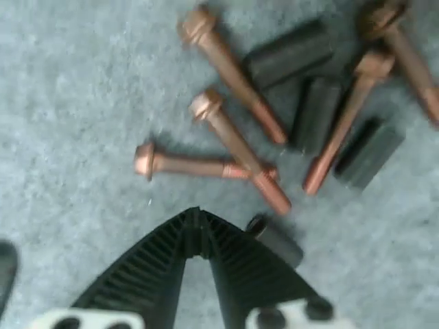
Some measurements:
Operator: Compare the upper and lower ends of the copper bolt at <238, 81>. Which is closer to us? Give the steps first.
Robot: Ends: lower <285, 142>; upper <187, 14>
Axis, upper to lower (right, down, forward): x=0.62, y=0.67, z=0.40
Result: upper
